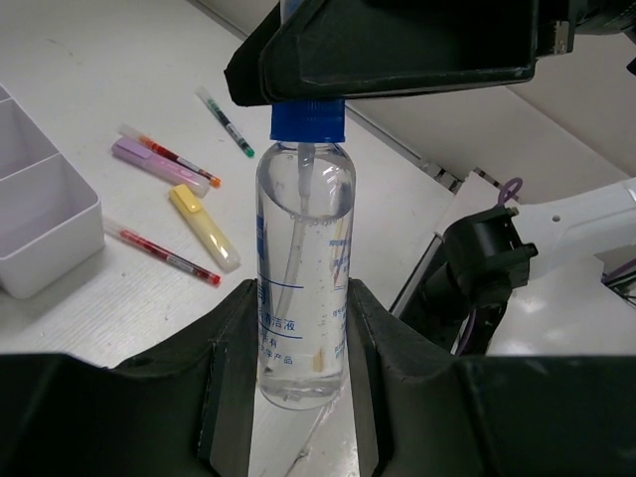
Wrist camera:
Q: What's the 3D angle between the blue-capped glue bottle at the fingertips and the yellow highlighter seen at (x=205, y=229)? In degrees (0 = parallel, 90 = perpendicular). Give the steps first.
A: Ends: upper (x=310, y=99); lower (x=301, y=409)
Axis, lower to upper (right, down, forward): x=0.04, y=-0.98, z=-0.20
Other ends: upper (x=175, y=186); lower (x=235, y=269)
Other axis, lower to upper: x=-0.61, y=-0.77, z=0.18
Result: 46 deg
